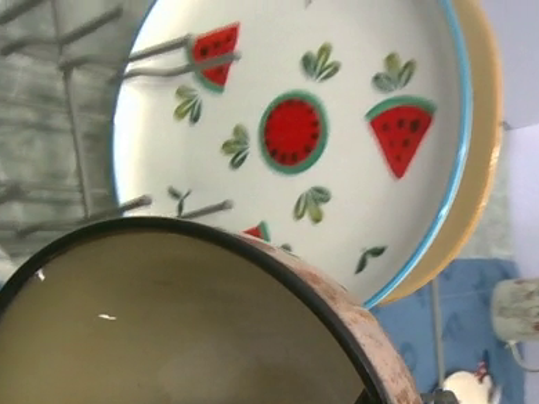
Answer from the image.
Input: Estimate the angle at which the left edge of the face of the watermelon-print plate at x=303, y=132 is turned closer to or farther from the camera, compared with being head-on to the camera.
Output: Farther from the camera by 35°
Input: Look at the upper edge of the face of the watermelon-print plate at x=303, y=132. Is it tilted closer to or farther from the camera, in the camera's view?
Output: Farther from the camera
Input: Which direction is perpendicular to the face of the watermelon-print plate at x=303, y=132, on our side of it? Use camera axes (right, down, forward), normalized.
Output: x=-0.60, y=-0.16, z=-0.78
